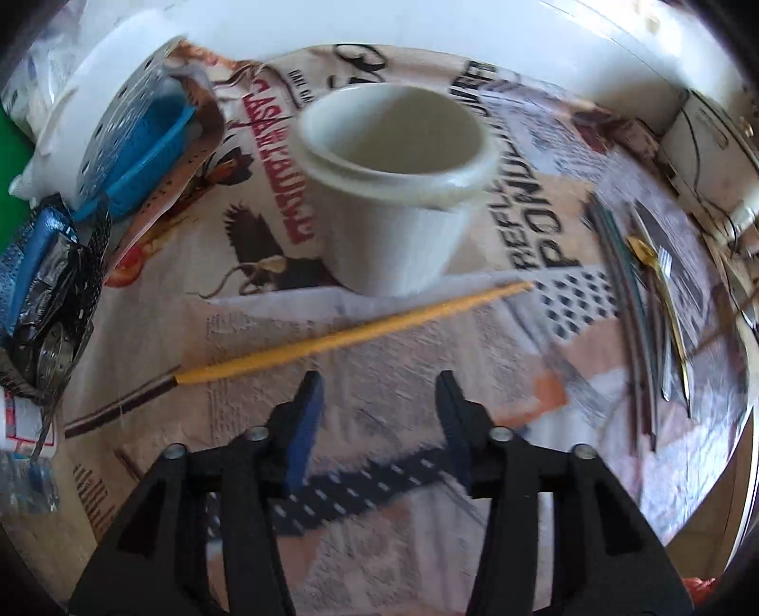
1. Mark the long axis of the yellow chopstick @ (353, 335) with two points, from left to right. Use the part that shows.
(175, 382) and (531, 282)
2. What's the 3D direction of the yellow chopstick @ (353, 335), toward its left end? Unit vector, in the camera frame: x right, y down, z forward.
[-0.95, 0.26, -0.17]
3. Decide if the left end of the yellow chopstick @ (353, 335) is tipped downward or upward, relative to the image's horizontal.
Down
